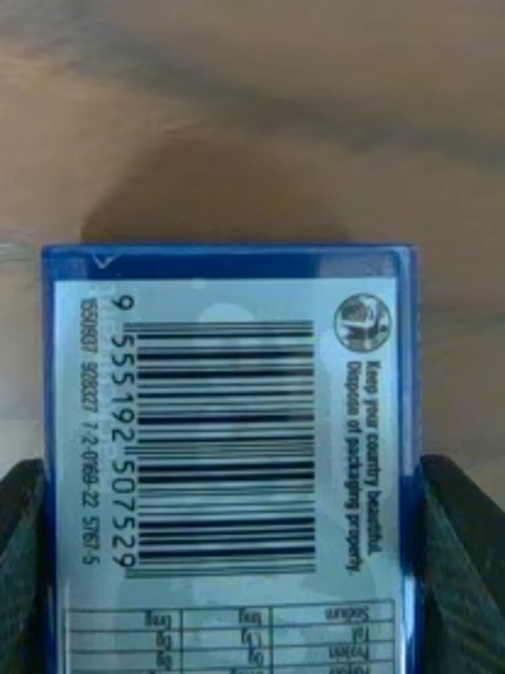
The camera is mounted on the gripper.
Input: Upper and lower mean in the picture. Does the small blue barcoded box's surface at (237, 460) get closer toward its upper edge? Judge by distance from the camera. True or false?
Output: true
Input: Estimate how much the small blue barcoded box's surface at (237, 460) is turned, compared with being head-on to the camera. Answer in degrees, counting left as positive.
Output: -4
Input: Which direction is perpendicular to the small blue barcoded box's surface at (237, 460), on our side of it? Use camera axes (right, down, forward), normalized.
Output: (0.08, 0.09, -0.99)
